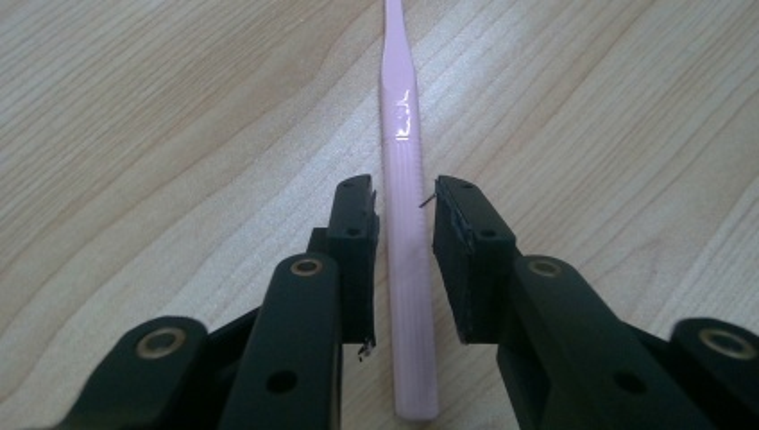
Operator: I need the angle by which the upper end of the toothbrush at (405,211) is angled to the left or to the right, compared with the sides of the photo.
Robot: Left by 4°.
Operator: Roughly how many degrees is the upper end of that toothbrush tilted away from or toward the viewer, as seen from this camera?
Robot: Away by 13°.
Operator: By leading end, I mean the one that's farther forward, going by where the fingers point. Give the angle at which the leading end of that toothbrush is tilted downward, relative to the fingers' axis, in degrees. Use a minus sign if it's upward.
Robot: -63
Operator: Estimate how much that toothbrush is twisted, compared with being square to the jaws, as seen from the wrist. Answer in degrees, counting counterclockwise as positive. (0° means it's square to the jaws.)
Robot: 3
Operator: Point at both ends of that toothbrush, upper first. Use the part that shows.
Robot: (392,0) and (418,420)
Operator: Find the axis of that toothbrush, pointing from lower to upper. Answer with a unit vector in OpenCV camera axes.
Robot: x=-0.05, y=-0.99, z=0.16
